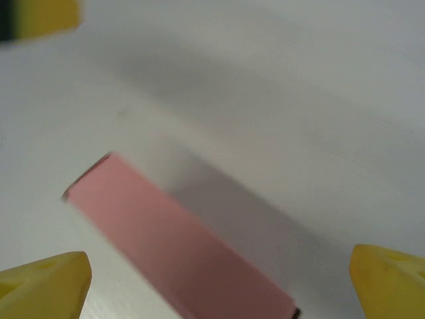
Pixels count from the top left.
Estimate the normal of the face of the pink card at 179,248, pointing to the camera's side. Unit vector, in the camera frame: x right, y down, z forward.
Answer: [-0.09, -0.44, -0.89]
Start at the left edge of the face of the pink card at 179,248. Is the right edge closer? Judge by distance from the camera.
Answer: Yes
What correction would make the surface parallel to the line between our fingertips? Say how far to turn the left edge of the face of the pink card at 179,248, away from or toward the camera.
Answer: Turn it toward the camera by 4 deg
